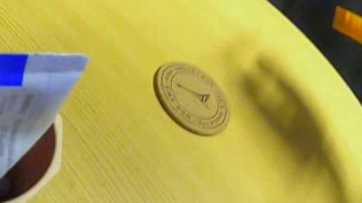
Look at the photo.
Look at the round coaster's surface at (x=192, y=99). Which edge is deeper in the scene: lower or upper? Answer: Upper
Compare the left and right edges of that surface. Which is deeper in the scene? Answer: Right
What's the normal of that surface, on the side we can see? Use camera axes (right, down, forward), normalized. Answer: (0.55, -0.55, -0.62)
